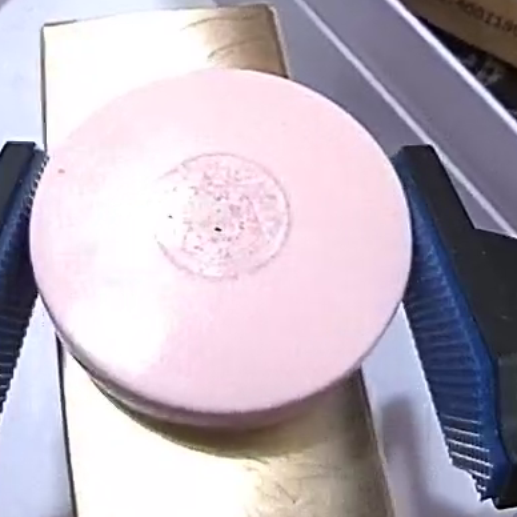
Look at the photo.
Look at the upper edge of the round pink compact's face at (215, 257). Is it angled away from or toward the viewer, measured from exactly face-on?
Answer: Away.
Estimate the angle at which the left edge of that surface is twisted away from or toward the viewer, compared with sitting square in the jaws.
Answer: 2° away.
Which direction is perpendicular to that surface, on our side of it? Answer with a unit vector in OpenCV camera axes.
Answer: (0.02, -0.31, -0.95)
